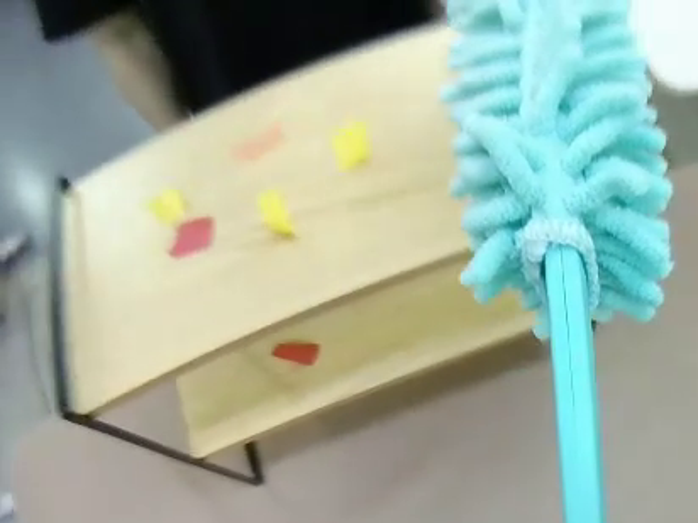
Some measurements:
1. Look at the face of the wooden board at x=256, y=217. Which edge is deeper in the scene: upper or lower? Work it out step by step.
Normal (right, down, forward): [-0.23, -0.45, -0.86]
Result: Upper
